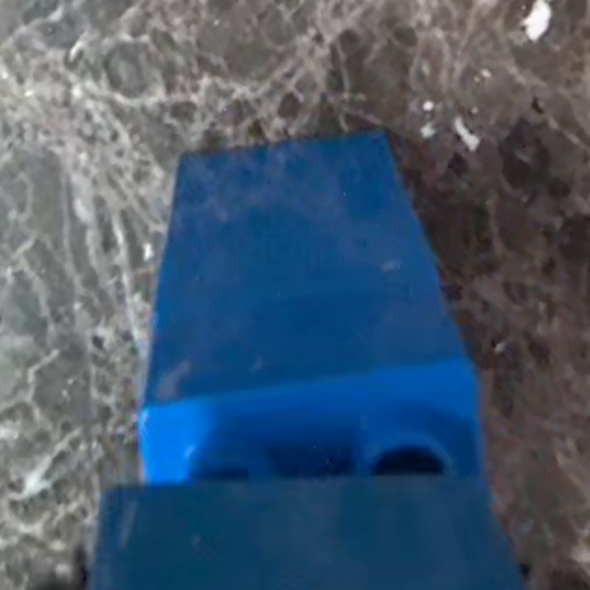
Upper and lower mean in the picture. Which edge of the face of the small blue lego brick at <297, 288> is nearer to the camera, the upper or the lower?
Lower.
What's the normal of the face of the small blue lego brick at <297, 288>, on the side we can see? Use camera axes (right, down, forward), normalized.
x=-0.11, y=-0.92, z=-0.37
